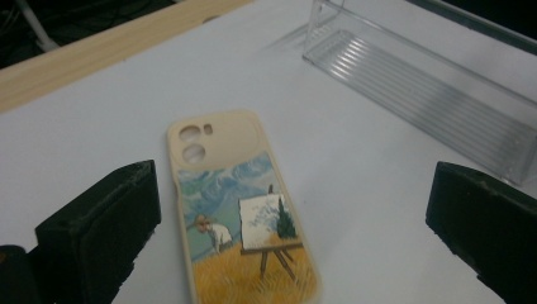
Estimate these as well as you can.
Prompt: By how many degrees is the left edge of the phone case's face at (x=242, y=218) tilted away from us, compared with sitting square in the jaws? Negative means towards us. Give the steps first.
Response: Normal (right, down, forward): [0.08, -0.57, -0.82]
Line between the fingertips: [1.00, 0.00, 0.00]
Result: -4

